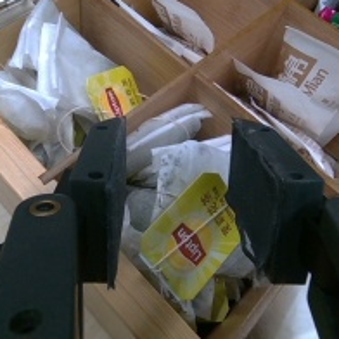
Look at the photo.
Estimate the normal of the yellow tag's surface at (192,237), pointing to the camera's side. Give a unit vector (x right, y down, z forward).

[0.53, 0.17, -0.83]

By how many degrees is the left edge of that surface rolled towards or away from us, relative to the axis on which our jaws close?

29 degrees towards

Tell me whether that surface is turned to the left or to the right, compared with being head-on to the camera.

right

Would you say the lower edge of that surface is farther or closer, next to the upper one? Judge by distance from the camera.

farther

